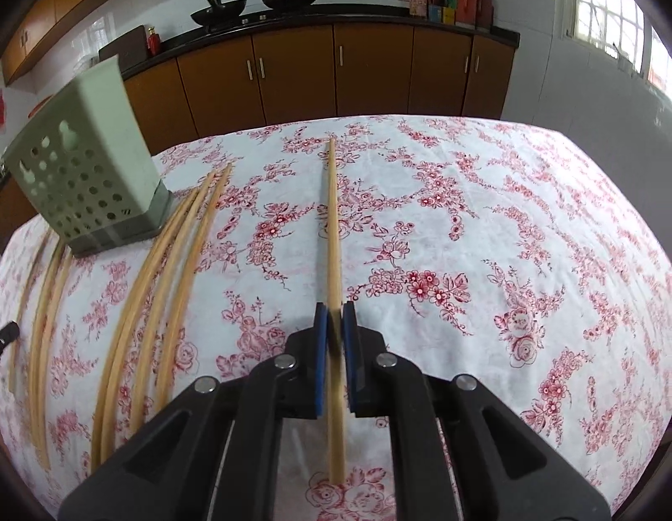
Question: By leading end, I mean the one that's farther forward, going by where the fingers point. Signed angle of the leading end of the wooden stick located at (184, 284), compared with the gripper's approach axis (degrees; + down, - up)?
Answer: -37

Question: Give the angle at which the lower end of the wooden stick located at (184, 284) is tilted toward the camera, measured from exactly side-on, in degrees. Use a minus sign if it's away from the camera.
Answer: 32

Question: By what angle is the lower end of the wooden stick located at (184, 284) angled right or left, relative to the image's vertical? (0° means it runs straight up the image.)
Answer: Left by 16 deg

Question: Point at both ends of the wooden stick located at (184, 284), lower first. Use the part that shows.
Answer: (160, 410) and (230, 164)

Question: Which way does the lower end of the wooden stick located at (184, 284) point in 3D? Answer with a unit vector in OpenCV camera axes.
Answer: (0.04, 0.81, -0.58)

